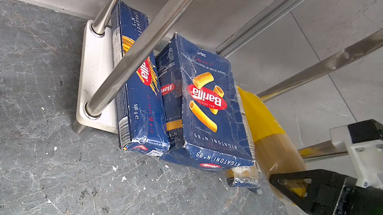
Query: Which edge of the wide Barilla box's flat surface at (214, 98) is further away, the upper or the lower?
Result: upper
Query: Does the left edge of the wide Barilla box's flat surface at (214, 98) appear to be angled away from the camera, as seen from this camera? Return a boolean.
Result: false
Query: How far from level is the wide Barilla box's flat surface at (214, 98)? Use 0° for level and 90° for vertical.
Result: 3°
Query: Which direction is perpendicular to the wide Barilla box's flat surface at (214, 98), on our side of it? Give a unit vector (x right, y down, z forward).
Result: x=0.69, y=-0.46, z=-0.55
